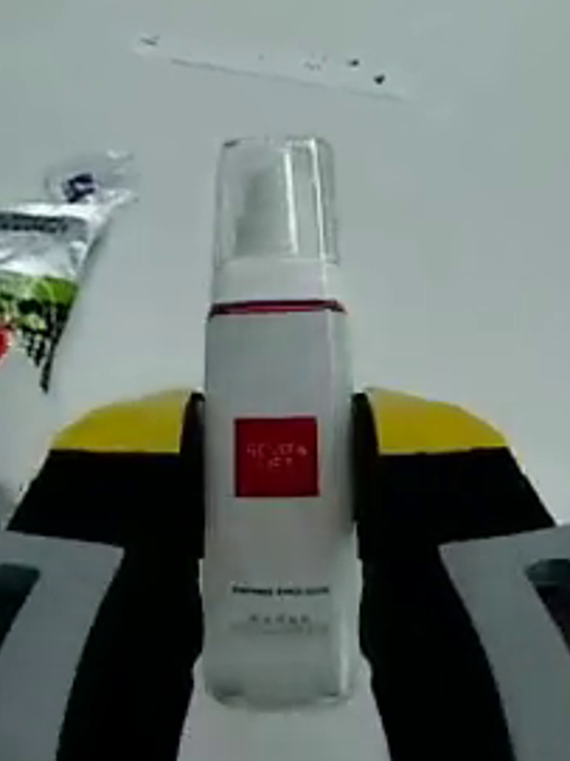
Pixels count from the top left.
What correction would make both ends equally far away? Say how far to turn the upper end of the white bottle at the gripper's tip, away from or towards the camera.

turn it 7 degrees towards the camera

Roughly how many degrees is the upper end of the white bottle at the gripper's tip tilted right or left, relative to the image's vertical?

0 degrees

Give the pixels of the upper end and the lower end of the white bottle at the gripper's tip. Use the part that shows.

(x=279, y=138) and (x=275, y=706)

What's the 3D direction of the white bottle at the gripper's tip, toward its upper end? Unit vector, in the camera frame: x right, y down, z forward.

[0.00, -0.98, 0.18]

